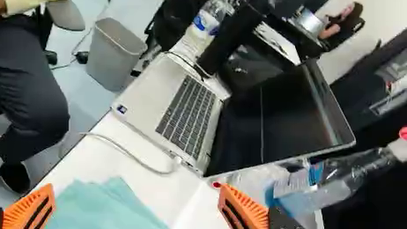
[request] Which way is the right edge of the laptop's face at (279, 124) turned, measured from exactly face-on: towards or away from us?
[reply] Towards
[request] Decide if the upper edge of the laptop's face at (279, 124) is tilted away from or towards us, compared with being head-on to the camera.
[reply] Away
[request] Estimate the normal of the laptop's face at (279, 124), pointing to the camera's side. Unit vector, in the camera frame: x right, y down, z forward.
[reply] [-0.53, -0.76, -0.37]
